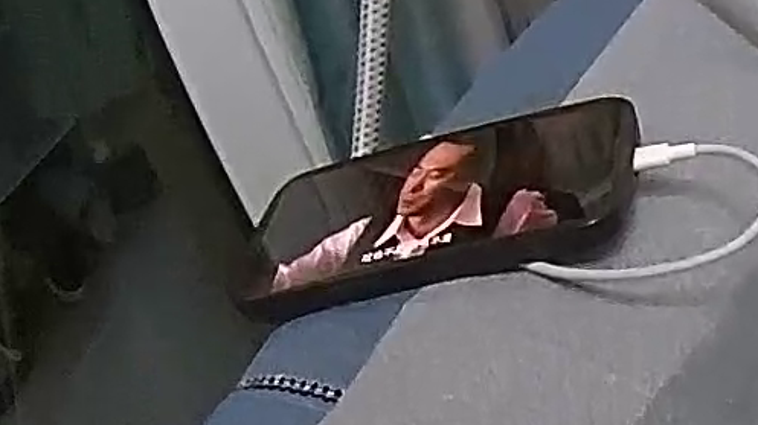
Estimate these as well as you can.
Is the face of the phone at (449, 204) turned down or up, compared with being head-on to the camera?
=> Up.
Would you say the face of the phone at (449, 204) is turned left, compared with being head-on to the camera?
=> Yes.
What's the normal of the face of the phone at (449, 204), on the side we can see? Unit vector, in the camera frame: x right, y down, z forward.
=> x=-0.41, y=-0.75, z=-0.52
